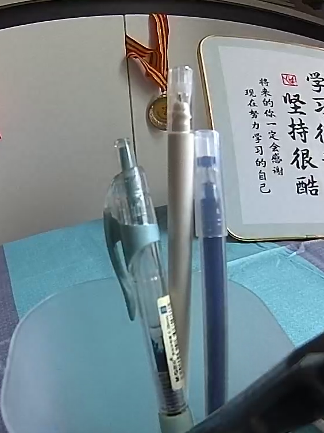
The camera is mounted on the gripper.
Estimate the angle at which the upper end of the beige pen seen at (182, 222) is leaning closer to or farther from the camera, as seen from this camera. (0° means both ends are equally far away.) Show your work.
Ends: upper (179, 66); lower (181, 380)
Axis, lower to upper (right, down, forward): x=-0.02, y=-1.00, z=-0.07
Result: closer by 6°
